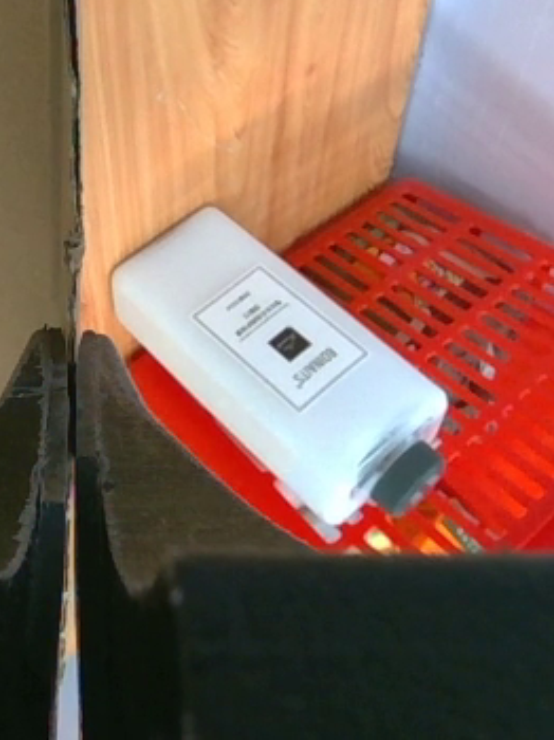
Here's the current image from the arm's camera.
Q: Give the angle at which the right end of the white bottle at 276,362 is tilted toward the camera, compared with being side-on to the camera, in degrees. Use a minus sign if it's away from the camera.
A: 21
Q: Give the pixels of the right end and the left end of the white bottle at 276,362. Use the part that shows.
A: 416,501 and 147,235
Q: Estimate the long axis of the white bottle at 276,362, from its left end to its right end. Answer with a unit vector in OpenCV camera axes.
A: (0.66, 0.67, -0.34)
